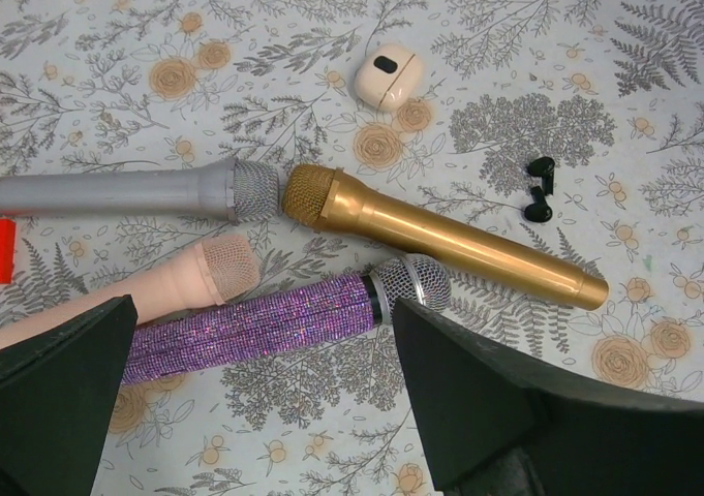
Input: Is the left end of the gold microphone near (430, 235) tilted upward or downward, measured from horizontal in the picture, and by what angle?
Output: 20 degrees upward
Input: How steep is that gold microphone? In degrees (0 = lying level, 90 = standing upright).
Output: 6 degrees
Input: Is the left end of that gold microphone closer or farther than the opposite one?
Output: closer
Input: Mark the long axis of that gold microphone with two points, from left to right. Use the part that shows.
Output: (287, 185) and (606, 298)
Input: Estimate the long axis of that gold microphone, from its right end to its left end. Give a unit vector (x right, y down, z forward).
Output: x=-0.93, y=-0.33, z=-0.17
